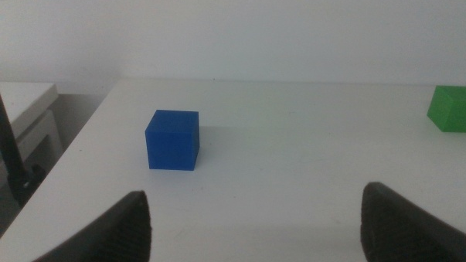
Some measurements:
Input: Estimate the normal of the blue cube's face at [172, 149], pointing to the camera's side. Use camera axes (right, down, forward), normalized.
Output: x=-0.03, y=0.60, z=-0.80
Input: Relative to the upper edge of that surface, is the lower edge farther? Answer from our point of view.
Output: Yep
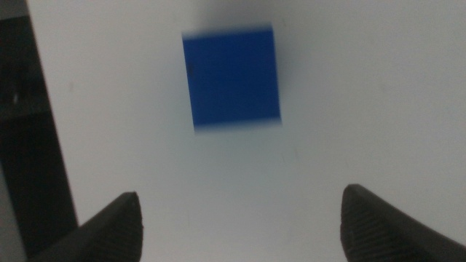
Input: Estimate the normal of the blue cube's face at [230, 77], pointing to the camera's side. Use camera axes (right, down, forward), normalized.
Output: x=-0.01, y=0.13, z=-0.99
